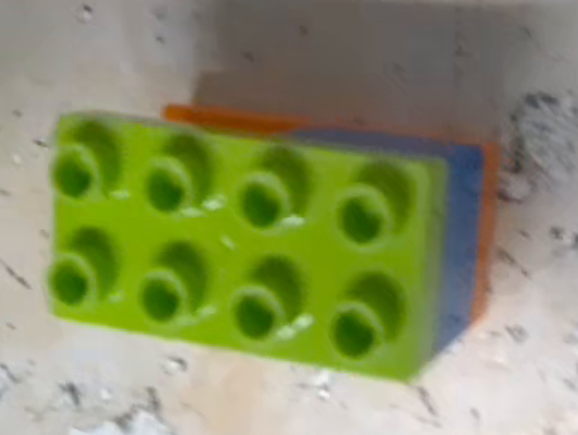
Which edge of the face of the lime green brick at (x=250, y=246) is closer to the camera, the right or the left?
the right edge
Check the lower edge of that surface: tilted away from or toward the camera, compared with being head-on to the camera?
away from the camera
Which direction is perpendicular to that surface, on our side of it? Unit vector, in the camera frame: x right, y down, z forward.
x=-0.43, y=0.15, z=-0.89
